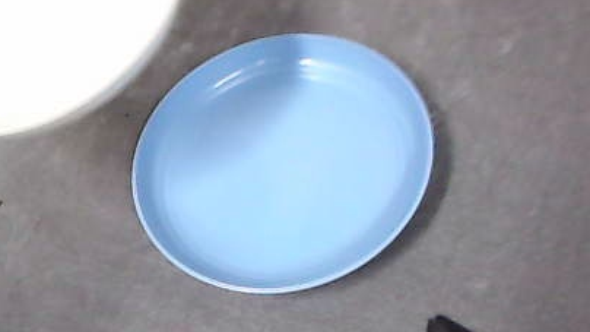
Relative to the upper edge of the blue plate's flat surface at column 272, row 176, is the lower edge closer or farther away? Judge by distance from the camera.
closer

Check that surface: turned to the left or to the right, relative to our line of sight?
left

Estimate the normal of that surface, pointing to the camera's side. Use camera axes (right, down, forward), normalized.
(-0.13, -0.50, -0.85)

